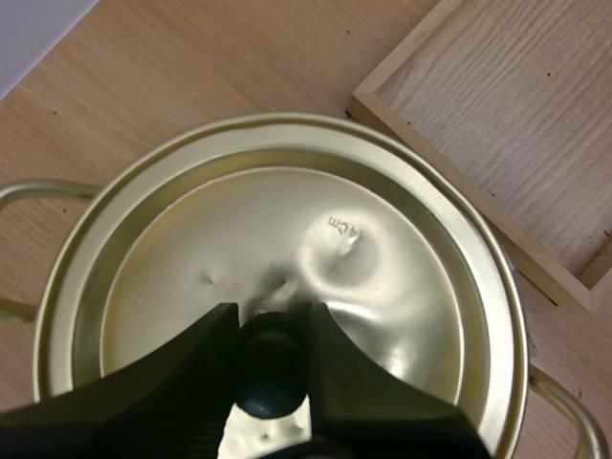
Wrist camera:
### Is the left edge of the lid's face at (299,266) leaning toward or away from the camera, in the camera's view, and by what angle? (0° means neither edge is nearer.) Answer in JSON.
{"direction": "away", "degrees": 4}

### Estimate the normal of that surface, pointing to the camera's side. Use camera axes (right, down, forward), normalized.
[-0.06, 0.00, -1.00]

